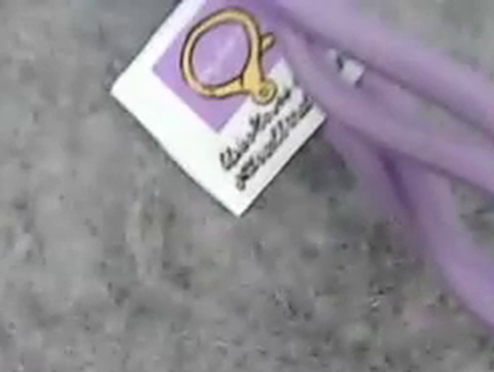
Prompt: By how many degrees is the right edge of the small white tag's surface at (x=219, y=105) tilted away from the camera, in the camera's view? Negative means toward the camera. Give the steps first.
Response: Normal (right, down, forward): (0.29, -0.38, -0.88)
Result: 17

